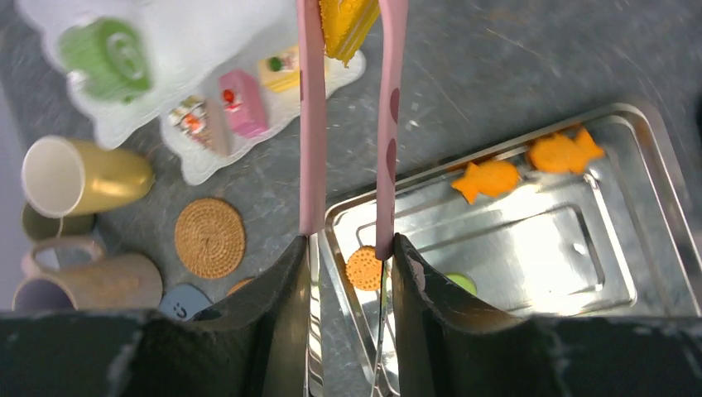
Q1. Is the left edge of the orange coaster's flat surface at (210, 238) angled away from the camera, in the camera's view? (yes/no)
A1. Yes

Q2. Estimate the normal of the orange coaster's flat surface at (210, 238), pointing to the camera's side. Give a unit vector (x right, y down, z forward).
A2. (-0.24, 0.06, -0.97)

